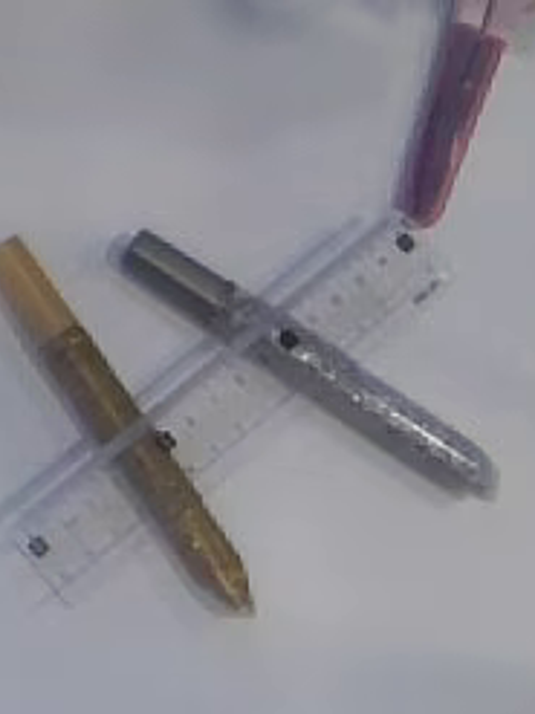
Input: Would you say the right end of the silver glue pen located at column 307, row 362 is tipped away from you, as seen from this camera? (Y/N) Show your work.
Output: Ends: right column 497, row 487; left column 129, row 244
Axis, left to right (right, down, forward): x=0.80, y=0.58, z=0.18
Result: Y
